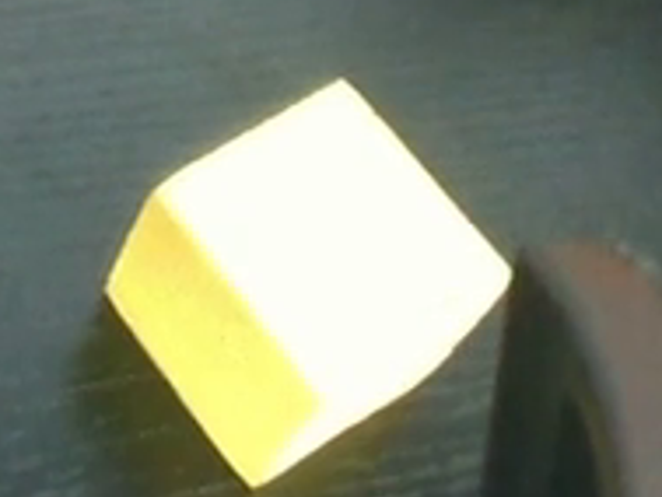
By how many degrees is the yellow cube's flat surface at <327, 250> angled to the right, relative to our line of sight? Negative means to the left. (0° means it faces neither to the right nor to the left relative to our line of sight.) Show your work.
Normal (right, down, forward): (0.27, -0.43, -0.86)
Result: 17
